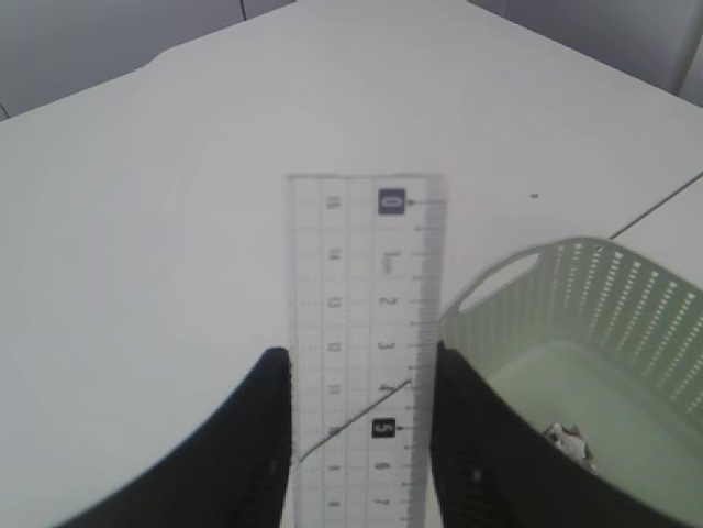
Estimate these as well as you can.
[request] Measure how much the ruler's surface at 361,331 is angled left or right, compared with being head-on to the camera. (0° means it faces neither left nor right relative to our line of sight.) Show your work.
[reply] Normal (right, down, forward): x=0.08, y=0.31, z=-0.95
Result: 6° right
